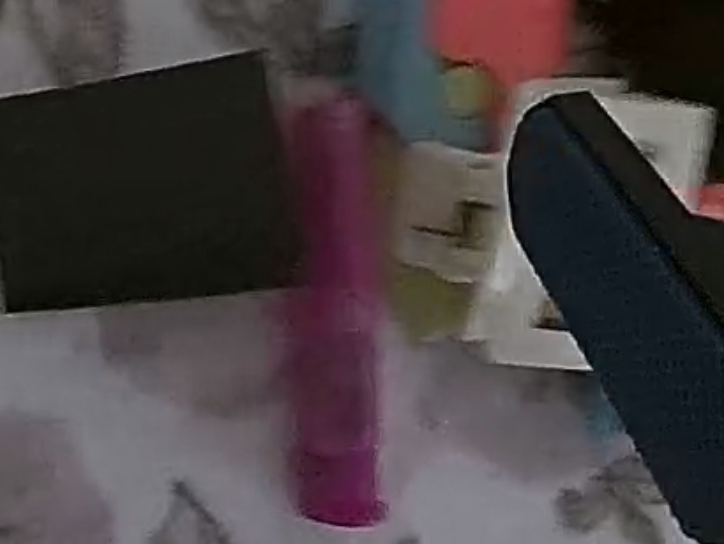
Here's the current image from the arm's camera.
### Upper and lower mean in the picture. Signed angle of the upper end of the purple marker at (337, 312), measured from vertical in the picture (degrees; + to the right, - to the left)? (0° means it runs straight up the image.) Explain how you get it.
Ends: upper (335, 93); lower (330, 528)
Result: 1

